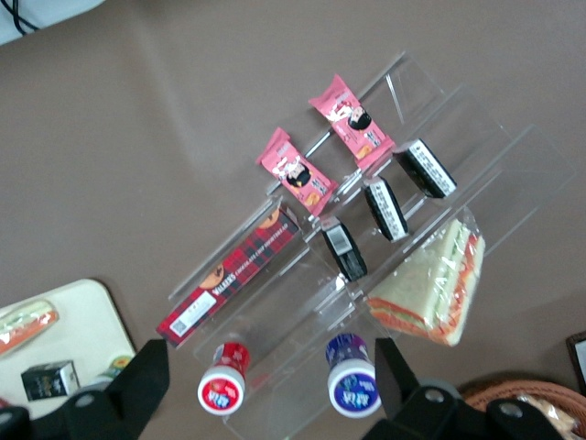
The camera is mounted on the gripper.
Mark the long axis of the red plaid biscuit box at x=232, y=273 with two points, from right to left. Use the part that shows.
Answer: x=293, y=215 and x=164, y=338
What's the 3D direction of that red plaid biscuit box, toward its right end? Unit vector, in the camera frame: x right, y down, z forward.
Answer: (0.72, -0.69, -0.12)
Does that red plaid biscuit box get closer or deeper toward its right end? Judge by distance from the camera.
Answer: Closer.
